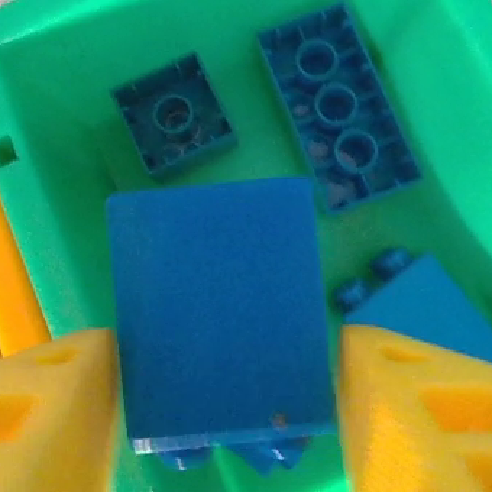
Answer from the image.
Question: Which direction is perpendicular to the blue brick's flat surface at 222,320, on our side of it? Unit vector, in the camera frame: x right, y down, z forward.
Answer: x=0.01, y=0.09, z=-1.00

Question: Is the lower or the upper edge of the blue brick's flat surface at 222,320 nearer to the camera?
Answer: Upper.

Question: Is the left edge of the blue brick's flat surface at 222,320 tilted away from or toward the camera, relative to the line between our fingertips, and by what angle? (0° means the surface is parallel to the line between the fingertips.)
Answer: 1° away.

